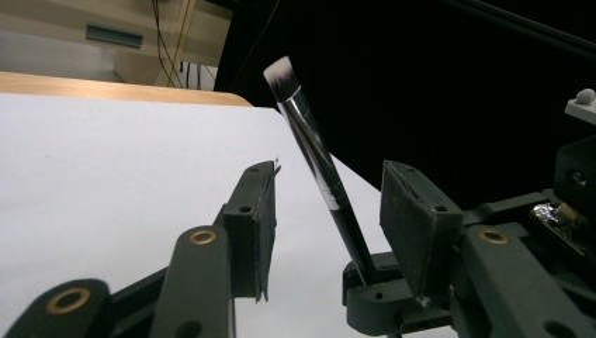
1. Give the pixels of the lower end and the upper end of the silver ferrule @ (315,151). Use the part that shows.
(340,208) and (289,93)
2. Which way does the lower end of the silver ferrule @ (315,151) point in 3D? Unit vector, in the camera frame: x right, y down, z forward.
(0.39, 0.78, 0.49)
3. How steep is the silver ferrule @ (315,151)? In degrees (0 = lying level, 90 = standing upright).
43 degrees.
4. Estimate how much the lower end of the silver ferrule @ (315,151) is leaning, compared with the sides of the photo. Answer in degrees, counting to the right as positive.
24
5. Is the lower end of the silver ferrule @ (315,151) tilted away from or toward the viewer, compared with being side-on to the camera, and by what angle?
Away by 29 degrees.
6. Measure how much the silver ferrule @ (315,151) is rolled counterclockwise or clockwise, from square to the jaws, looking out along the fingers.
CCW by 23 degrees.
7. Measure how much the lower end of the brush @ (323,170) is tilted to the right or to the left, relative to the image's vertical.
Right by 24 degrees.
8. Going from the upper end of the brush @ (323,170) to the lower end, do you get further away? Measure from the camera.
Yes.
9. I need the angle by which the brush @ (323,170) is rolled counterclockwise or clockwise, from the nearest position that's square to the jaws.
CCW by 23 degrees.
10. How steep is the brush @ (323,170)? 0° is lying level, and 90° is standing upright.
43 degrees.
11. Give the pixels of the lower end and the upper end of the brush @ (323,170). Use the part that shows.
(372,283) and (275,60)
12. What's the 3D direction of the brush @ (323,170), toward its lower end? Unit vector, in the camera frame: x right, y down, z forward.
(0.38, 0.78, 0.49)
